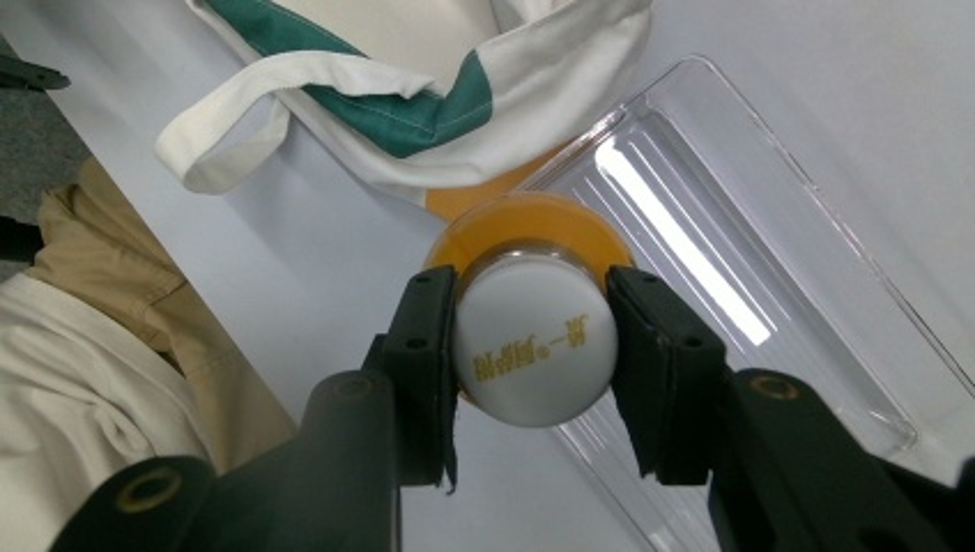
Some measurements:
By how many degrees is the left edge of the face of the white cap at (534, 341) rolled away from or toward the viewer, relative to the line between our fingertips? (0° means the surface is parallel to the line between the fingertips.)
0 degrees
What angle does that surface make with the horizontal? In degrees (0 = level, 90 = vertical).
7 degrees
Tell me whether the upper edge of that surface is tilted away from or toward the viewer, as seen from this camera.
Toward the viewer
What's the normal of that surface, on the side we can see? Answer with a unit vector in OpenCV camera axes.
(0.01, 0.11, -0.99)
